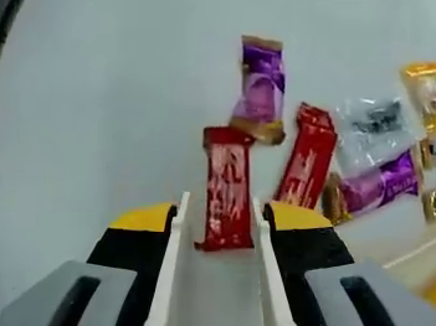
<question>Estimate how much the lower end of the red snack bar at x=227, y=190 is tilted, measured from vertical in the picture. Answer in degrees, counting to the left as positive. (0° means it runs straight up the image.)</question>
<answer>0</answer>
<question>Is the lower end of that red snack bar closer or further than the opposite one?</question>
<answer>closer</answer>
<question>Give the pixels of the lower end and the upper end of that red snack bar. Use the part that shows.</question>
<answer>x=227, y=251 and x=226, y=128</answer>
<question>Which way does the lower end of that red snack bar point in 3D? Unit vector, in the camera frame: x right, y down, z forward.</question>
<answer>x=0.00, y=0.97, z=-0.24</answer>
